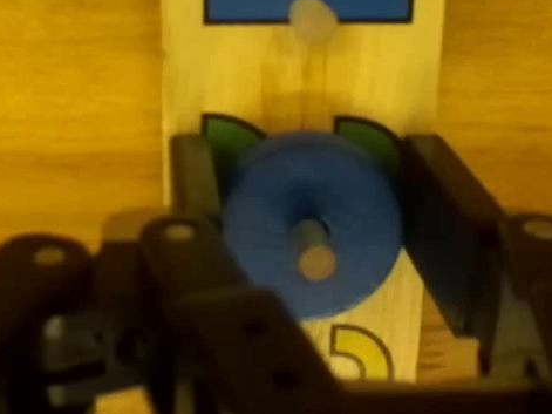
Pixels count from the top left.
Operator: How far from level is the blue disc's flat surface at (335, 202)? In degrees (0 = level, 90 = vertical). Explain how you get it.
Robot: Normal (right, down, forward): (0.12, 0.31, -0.94)
Up: (0.12, 0.40, -0.91)
Result: 6°.
